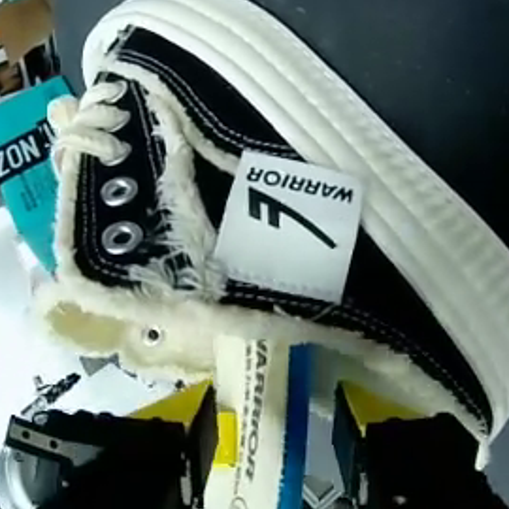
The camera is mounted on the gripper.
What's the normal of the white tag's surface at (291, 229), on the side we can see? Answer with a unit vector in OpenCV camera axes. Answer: [-0.22, -0.19, -0.96]
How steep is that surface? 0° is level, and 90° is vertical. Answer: 64 deg
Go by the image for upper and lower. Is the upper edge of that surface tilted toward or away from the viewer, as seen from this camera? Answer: away
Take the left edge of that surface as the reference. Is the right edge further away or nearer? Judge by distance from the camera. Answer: nearer
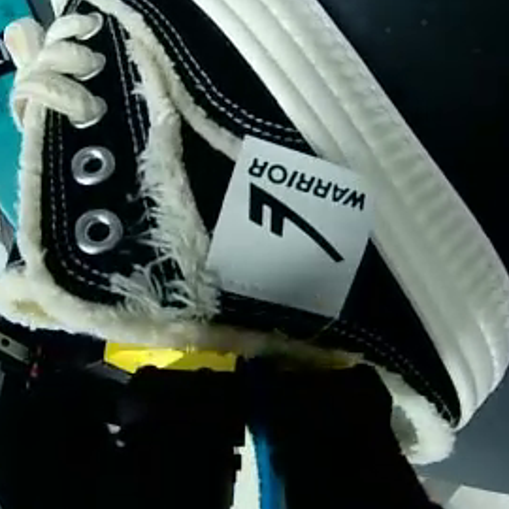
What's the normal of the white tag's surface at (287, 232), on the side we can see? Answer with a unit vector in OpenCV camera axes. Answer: [-0.03, 0.03, -1.00]
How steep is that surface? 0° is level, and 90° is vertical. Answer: 64 deg
